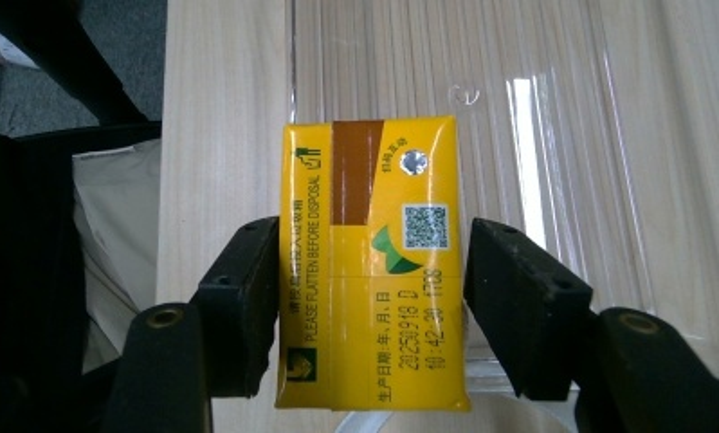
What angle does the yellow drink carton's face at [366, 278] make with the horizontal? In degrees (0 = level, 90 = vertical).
3°
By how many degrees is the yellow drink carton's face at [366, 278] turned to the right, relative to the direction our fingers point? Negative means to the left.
-8
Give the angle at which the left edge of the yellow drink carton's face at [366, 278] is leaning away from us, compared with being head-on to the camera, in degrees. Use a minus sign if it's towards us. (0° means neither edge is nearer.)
2
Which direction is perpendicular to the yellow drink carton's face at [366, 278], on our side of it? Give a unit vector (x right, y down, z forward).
[-0.06, -0.16, -0.99]
